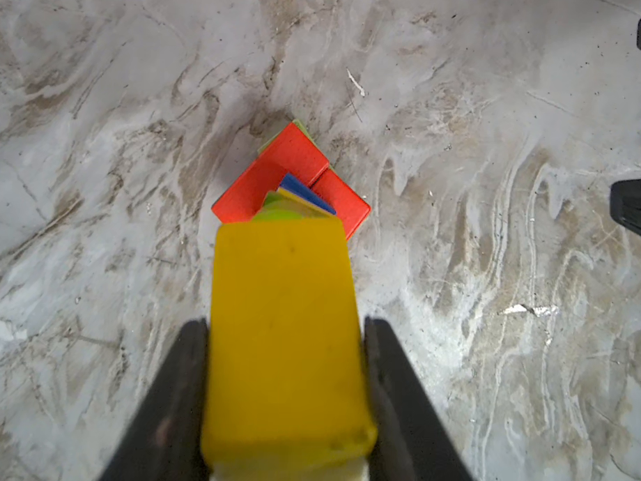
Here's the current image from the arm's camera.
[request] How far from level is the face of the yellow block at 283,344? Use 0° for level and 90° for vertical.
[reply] 43 degrees
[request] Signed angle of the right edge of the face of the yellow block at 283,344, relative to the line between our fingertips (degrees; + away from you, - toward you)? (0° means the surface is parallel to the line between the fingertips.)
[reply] -1
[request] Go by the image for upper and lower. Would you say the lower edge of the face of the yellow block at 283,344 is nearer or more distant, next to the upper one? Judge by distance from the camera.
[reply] Nearer
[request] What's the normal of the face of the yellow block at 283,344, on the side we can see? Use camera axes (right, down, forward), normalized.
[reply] [0.03, -0.54, -0.84]
